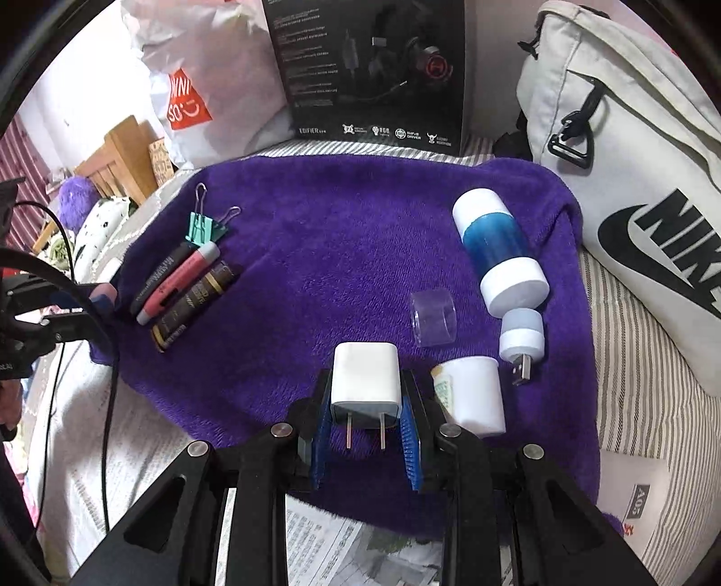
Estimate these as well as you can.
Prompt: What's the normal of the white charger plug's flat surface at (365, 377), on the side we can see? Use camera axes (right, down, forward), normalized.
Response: [-0.03, -0.73, -0.69]

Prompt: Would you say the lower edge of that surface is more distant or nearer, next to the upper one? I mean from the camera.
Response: nearer

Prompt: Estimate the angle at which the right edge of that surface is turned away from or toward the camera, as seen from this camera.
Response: toward the camera by 1°

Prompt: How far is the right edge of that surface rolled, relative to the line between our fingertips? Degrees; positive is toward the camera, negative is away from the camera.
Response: 1

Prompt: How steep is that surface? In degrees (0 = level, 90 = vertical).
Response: 14°

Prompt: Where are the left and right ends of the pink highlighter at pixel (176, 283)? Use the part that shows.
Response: (138, 323) and (217, 246)

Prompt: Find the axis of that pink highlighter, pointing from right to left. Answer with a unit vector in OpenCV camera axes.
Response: [-0.67, 0.65, -0.36]

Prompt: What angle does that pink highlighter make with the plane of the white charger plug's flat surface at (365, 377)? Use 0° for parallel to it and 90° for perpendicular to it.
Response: 12°

